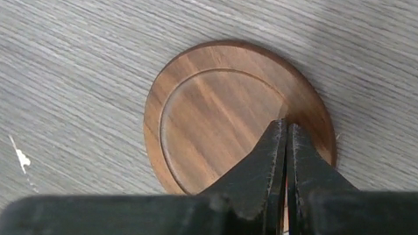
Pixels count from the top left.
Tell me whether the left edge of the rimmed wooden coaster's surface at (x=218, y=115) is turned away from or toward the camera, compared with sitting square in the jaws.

away

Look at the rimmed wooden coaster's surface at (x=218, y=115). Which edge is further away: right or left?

left

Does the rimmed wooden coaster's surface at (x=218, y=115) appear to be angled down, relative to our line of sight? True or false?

true

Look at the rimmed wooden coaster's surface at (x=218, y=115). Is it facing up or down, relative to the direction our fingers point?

up

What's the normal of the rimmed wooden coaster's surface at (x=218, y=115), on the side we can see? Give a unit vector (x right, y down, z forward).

[-0.48, 0.29, -0.83]

